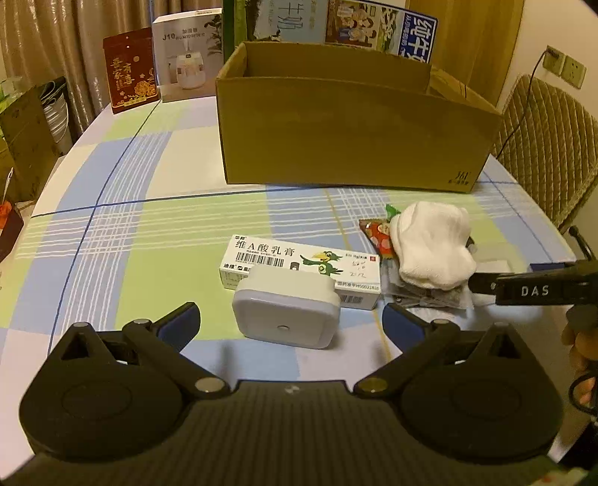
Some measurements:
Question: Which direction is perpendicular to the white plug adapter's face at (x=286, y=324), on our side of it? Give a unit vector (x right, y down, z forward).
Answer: x=-0.13, y=0.73, z=-0.68

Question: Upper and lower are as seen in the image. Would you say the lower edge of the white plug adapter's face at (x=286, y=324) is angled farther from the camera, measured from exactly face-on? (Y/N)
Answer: Y

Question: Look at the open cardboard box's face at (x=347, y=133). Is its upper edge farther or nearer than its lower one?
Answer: Nearer.

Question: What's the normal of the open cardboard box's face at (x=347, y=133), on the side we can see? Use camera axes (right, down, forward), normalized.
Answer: x=0.07, y=0.79, z=-0.62

